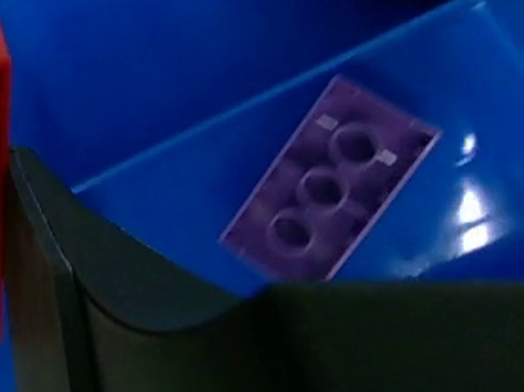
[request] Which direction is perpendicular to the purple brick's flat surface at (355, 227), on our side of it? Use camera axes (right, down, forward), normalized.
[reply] [-0.09, 0.18, -0.98]
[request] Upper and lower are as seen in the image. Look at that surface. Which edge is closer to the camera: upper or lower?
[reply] upper
